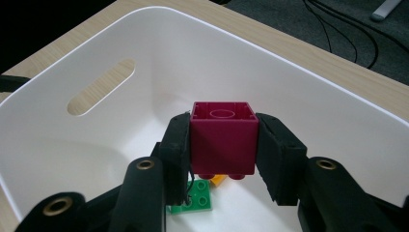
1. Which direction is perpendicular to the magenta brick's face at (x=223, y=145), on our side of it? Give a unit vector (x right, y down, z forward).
x=-0.04, y=0.25, z=-0.97
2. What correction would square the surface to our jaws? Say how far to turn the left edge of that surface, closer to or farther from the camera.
Turn it 3 degrees closer to the camera
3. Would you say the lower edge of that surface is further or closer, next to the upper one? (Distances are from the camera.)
Further
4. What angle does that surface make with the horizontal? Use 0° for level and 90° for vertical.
45 degrees
